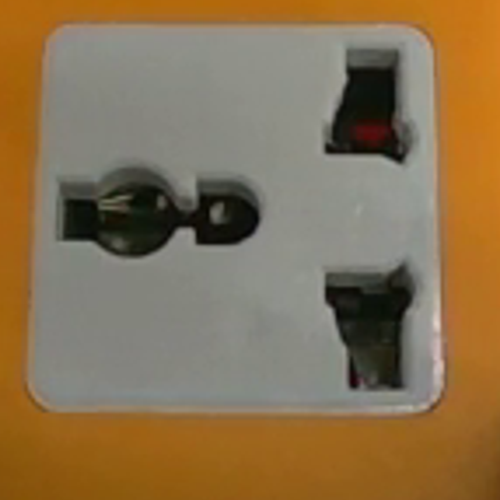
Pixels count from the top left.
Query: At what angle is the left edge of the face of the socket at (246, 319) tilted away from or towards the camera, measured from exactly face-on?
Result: away by 1 degree
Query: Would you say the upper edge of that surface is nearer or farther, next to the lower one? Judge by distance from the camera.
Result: farther
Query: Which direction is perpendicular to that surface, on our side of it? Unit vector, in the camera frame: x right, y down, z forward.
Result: [-0.01, -0.26, -0.97]
